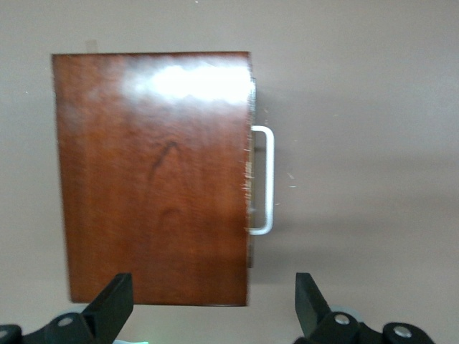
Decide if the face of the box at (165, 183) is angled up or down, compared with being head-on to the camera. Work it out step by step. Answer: Normal (right, down, forward): [-0.05, 0.11, -0.99]
Result: Down
